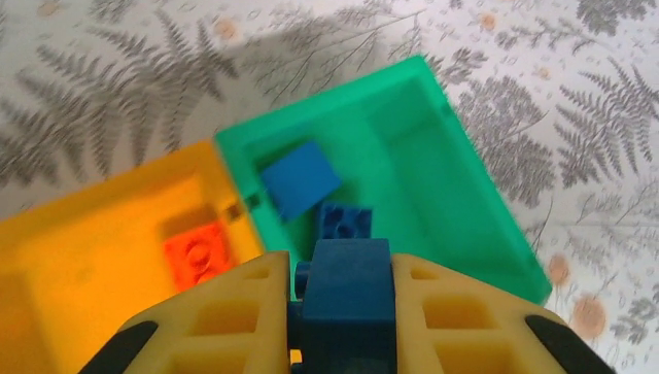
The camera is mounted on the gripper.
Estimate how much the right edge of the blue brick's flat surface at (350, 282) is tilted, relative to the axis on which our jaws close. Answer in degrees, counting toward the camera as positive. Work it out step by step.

Normal (right, down, forward): x=-0.09, y=-0.85, z=-0.52
Line between the fingertips: x=1.00, y=-0.01, z=-0.02
Result: 4

